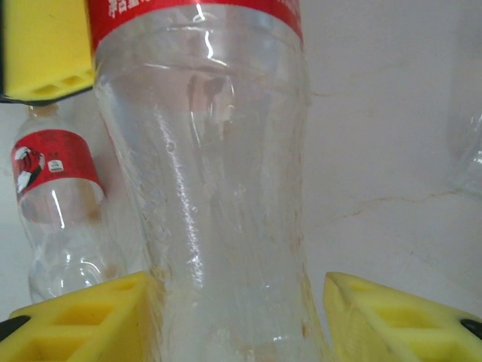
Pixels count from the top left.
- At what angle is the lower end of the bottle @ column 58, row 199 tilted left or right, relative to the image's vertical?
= 12° right.
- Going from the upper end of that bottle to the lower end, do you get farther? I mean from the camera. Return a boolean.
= False
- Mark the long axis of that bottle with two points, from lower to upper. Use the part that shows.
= column 77, row 289 and column 39, row 105
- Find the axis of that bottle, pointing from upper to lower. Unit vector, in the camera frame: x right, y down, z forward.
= (0.40, 0.85, -0.35)
